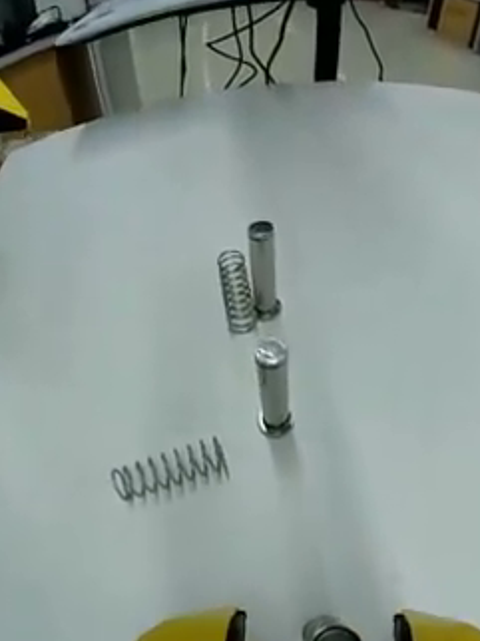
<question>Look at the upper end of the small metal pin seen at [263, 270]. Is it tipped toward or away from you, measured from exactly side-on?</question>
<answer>Toward</answer>
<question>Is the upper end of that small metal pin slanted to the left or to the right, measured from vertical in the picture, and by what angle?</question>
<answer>5° left</answer>
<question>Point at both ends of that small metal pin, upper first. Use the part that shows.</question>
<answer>[259, 221] and [267, 319]</answer>
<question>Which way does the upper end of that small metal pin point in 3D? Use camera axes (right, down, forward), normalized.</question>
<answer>x=-0.12, y=-0.62, z=-0.77</answer>
